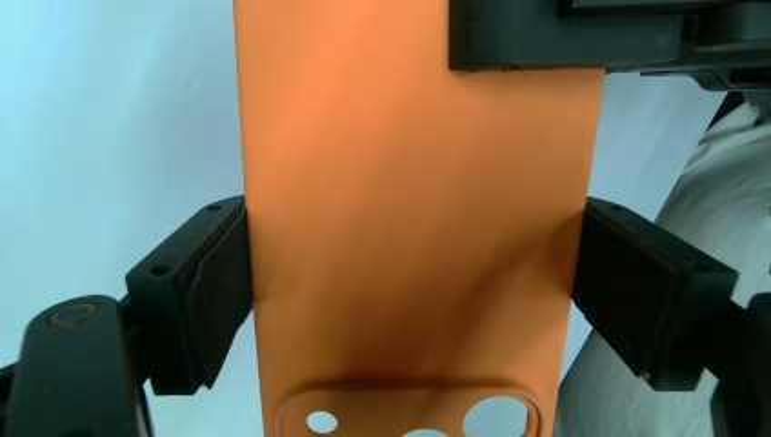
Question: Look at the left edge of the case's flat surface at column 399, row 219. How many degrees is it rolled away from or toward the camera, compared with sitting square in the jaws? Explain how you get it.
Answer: Normal (right, down, forward): (0.02, 0.24, -0.97)
Line between the fingertips: (1.00, 0.00, 0.00)
Result: toward by 1°

